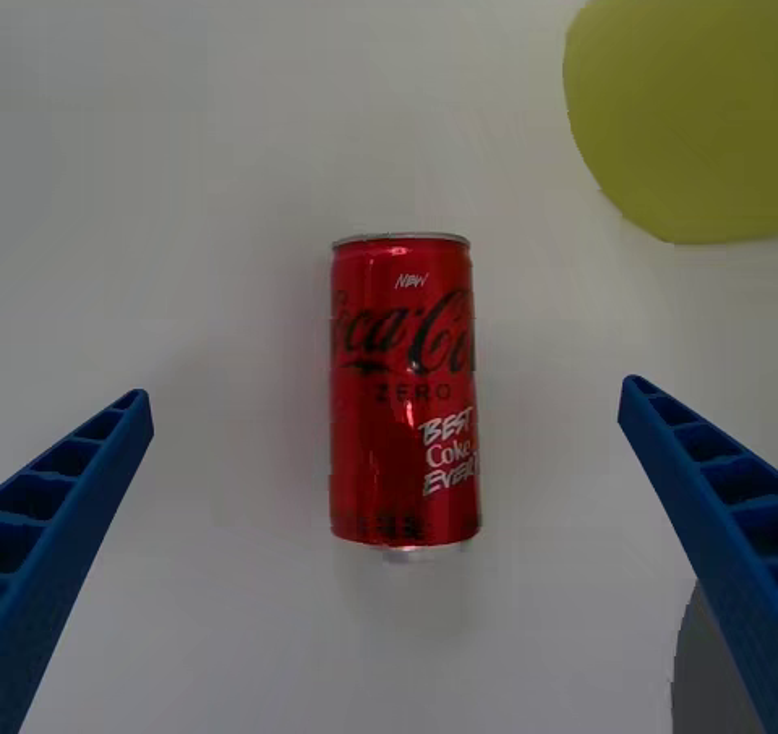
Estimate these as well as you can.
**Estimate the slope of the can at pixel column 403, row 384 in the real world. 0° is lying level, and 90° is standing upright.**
1°

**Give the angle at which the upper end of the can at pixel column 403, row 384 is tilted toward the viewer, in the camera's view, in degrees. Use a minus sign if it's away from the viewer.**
4

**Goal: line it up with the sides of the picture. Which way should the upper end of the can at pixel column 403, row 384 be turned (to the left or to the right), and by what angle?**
0°

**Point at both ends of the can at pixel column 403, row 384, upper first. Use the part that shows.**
column 402, row 234 and column 403, row 551

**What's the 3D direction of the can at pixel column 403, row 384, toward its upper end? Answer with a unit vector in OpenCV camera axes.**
[0.00, -1.00, -0.04]

